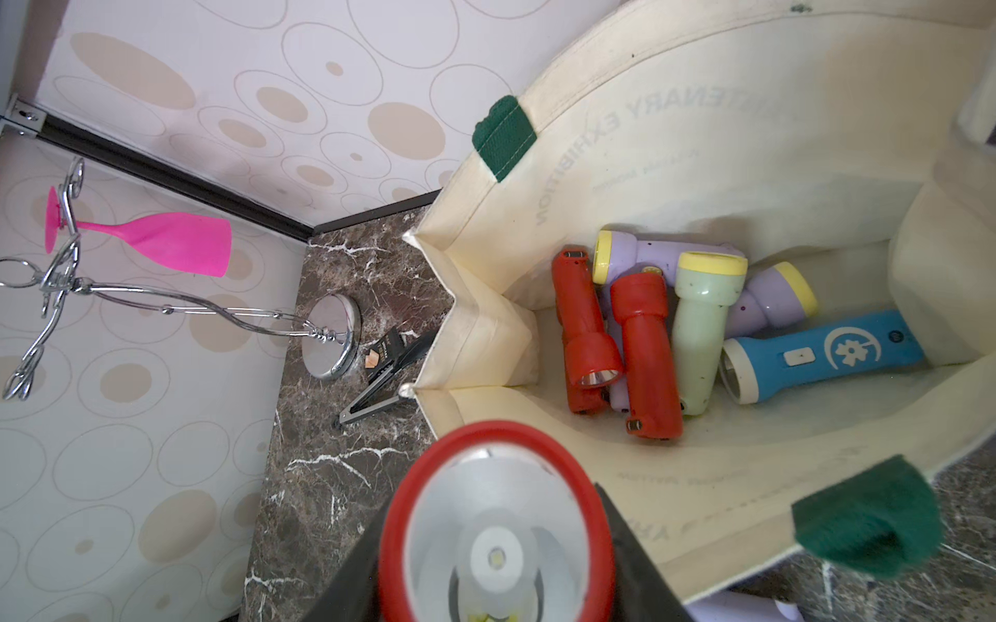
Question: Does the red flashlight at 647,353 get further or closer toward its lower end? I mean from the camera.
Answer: Closer

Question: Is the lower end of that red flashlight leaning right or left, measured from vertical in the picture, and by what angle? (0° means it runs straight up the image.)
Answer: Right by 8 degrees

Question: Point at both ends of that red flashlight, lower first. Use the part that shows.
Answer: 659,438 and 636,273

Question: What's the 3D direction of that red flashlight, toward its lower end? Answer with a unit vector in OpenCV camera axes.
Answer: (0.02, 0.96, -0.29)

